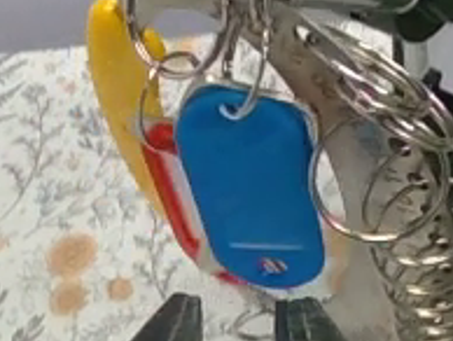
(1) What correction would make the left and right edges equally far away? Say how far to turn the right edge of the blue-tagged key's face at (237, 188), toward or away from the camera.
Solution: turn it 12 degrees away from the camera
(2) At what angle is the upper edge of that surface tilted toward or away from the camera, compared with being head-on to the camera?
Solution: 24 degrees toward
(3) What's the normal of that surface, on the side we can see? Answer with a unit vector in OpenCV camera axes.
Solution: [-0.20, 0.38, -0.90]
